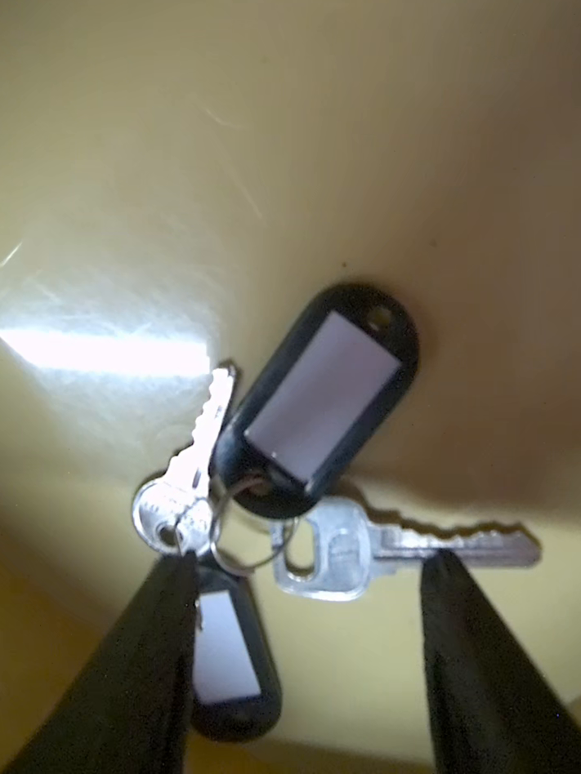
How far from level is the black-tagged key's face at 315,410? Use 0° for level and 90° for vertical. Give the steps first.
Normal (right, down, forward): x=-0.14, y=0.44, z=-0.89
Up: x=-0.11, y=0.49, z=-0.86
Result: 3 degrees
